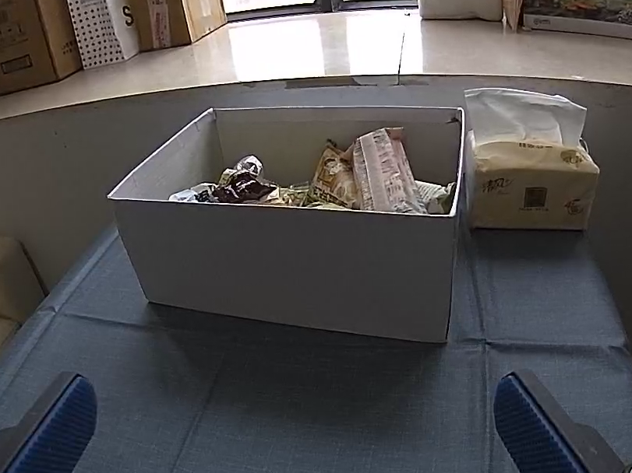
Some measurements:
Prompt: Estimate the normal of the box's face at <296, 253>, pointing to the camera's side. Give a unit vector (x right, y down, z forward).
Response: x=-0.28, y=0.59, z=-0.76

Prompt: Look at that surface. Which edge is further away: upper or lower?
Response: The lower edge.

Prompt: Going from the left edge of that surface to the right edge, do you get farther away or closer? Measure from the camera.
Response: Closer.

